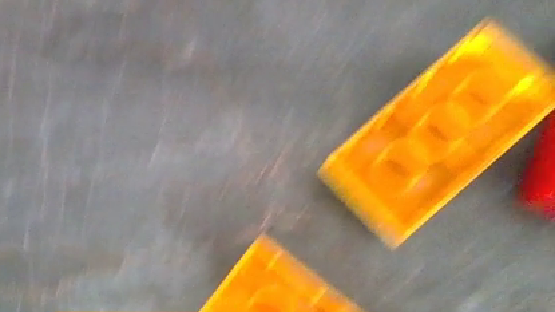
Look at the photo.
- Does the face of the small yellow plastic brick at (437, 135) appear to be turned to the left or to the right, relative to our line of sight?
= right
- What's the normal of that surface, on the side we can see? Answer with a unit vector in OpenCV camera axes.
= (0.08, -0.19, -0.98)
